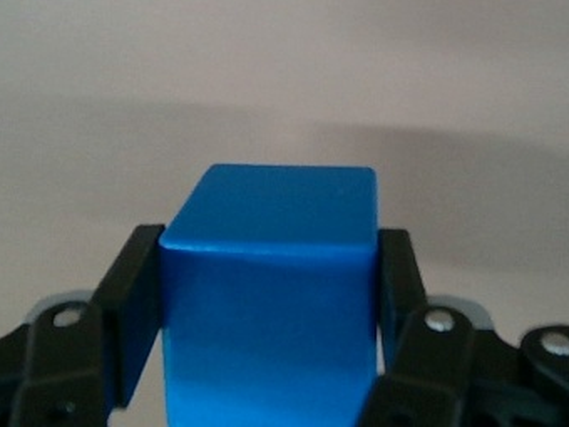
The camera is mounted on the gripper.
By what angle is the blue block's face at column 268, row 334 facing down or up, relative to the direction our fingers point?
2° up
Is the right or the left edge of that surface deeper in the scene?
the left edge
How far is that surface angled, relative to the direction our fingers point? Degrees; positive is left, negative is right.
4
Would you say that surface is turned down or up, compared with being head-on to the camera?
down
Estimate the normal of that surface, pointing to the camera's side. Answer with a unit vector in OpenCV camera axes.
x=-0.12, y=0.35, z=-0.93
